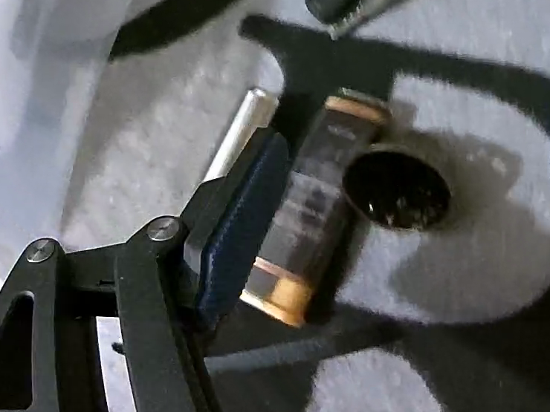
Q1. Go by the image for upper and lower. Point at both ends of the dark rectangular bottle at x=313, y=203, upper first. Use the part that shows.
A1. x=361, y=90 and x=266, y=316

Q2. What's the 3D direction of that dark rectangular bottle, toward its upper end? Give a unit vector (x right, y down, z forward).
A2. x=0.41, y=-0.90, z=0.11

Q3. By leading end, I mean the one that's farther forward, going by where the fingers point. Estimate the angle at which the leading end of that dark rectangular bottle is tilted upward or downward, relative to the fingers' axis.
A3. up by 39 degrees

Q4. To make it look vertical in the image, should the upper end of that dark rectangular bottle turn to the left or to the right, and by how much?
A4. turn it left by 23 degrees

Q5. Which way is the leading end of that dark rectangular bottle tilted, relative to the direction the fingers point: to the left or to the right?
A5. right

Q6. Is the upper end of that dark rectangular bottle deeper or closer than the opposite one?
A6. deeper

